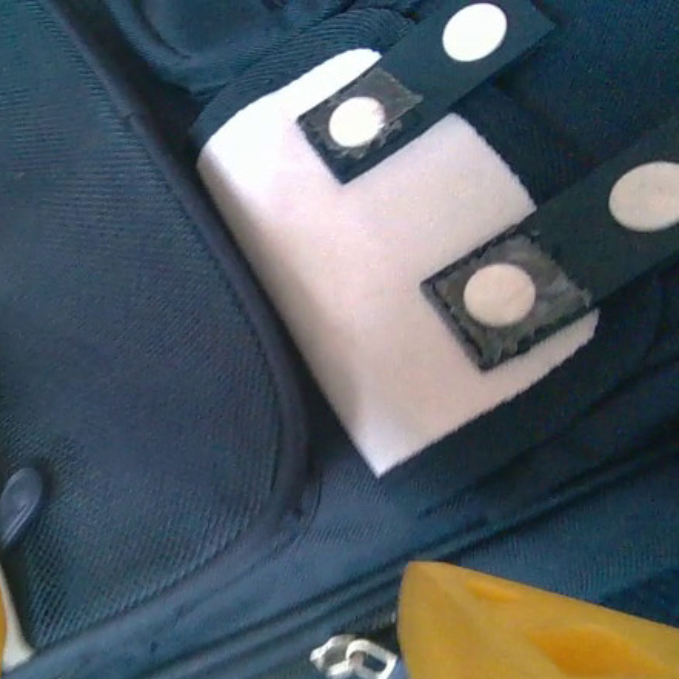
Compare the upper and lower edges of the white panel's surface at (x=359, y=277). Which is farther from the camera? the upper edge
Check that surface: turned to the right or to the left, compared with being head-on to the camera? to the left
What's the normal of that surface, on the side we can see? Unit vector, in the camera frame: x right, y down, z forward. x=-0.26, y=-0.26, z=-0.93
